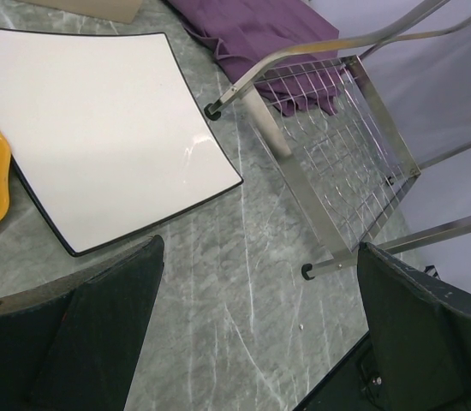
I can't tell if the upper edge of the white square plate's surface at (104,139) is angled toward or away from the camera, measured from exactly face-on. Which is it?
away
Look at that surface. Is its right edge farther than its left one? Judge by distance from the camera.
yes
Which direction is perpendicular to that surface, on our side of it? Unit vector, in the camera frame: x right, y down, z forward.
[0.59, -0.33, -0.73]
